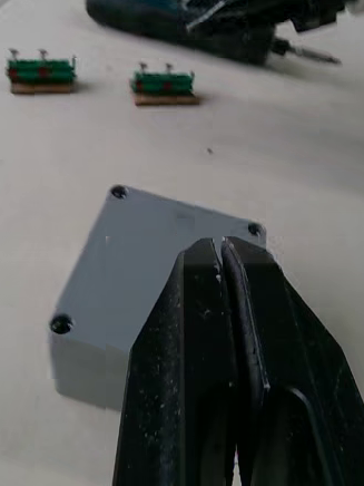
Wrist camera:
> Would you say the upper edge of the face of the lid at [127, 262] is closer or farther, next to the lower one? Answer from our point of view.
Farther.
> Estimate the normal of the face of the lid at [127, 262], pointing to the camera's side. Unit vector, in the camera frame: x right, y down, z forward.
(0.18, -0.61, -0.77)
